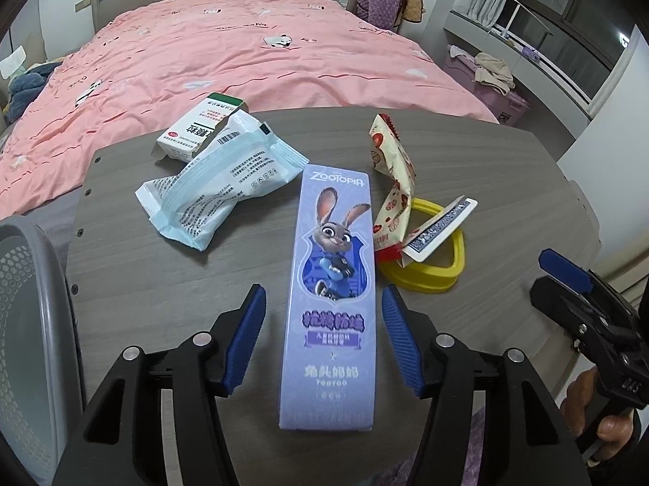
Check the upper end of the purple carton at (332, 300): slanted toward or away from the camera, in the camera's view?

away

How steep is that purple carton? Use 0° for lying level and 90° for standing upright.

0 degrees

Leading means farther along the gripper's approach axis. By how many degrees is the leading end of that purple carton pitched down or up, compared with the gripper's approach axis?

44 degrees up

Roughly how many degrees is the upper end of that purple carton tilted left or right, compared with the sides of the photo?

3 degrees right

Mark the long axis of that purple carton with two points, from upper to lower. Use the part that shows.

(337, 165) and (324, 432)

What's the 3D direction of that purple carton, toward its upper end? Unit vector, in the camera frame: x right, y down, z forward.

[0.06, -0.88, 0.48]

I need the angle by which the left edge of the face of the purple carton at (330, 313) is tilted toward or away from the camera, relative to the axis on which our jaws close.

7 degrees toward

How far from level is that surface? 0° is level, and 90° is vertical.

3 degrees

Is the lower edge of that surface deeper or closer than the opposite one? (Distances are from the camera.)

closer

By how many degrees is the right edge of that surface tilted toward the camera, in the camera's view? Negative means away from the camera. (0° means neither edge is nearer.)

-9

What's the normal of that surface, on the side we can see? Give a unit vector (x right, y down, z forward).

[0.14, -0.46, -0.87]

